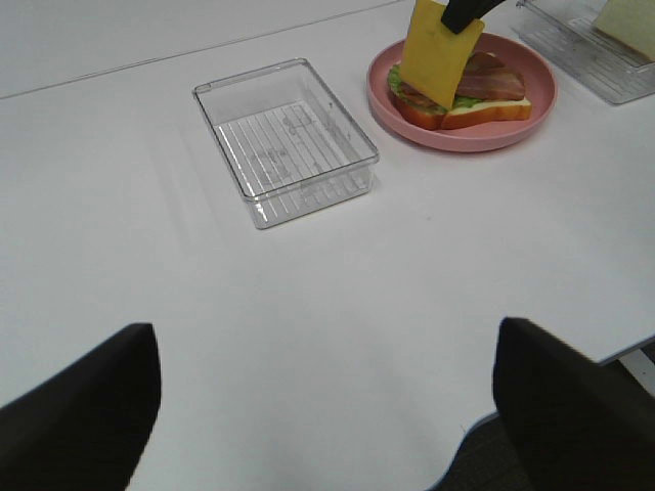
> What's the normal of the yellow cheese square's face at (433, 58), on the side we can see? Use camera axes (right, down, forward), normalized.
(-0.72, 0.53, -0.44)
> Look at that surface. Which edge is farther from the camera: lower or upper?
The lower edge.
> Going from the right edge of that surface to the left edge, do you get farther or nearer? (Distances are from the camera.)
Farther.
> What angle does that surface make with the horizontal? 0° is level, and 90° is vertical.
88°.
